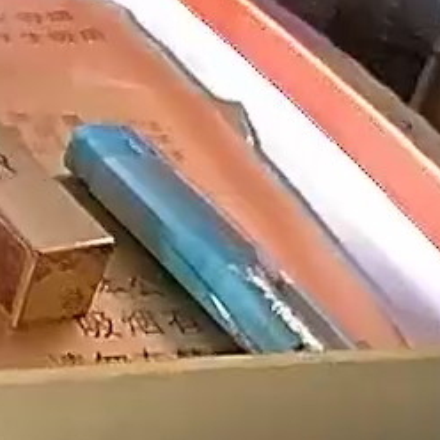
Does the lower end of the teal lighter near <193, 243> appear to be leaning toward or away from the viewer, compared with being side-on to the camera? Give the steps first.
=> Ends: lower <305, 367>; upper <76, 125>
Axis, upper to lower (right, down, forward): [0.58, 0.59, -0.56]
Result: toward the viewer
